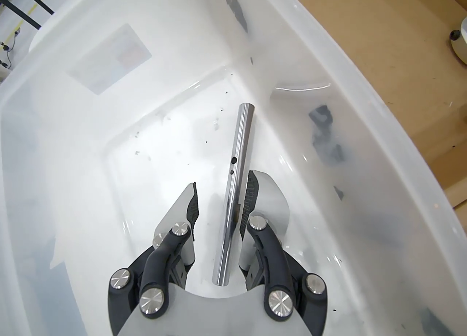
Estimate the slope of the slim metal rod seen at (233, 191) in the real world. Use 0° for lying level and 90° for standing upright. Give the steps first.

Ends: upper (246, 102); lower (218, 285)
Axis, lower to upper (right, down, forward): x=0.14, y=-0.97, z=0.22
Up: x=-0.24, y=-0.20, z=-0.95
Result: 3°

